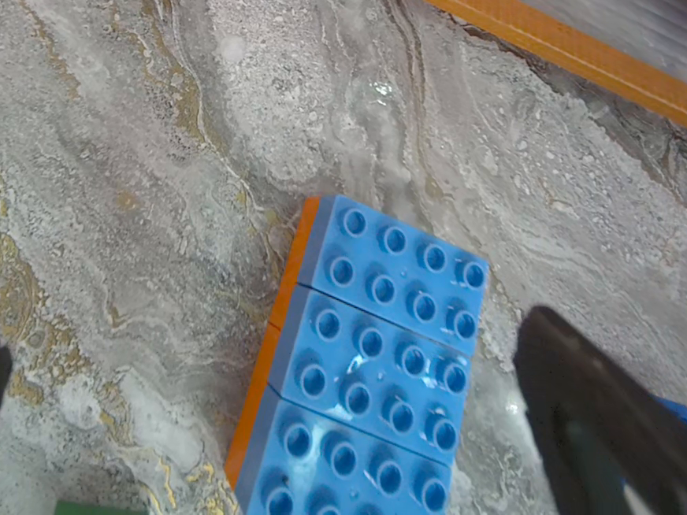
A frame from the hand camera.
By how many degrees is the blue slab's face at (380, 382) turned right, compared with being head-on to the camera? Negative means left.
25

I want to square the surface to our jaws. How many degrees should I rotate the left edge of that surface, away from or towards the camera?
Turn it away from the camera by 14 degrees

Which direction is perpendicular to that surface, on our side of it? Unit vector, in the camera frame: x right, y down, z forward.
[0.37, 0.02, -0.93]

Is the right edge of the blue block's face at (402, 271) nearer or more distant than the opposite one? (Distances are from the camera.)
More distant

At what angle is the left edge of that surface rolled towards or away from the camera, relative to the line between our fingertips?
Towards by 13 degrees

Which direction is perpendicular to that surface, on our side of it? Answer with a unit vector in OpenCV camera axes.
[0.36, 0.01, -0.93]

